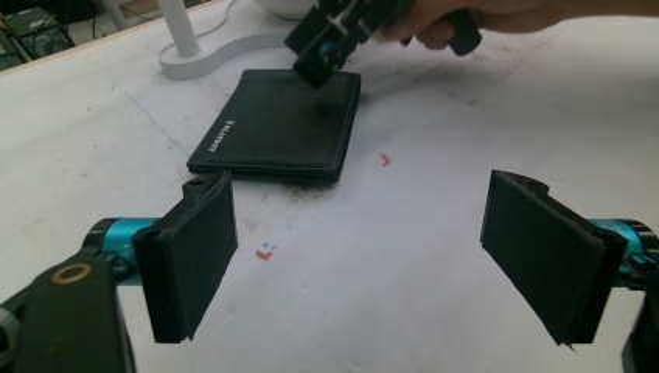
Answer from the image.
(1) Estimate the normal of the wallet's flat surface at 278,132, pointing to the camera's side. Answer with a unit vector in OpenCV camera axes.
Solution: x=-0.08, y=-0.66, z=-0.74
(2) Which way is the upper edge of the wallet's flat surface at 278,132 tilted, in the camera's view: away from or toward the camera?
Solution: Away from the camera
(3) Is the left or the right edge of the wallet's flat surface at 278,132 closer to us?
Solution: The right edge
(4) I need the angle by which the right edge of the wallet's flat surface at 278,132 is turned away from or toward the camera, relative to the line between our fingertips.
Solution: Toward the camera by 5 degrees
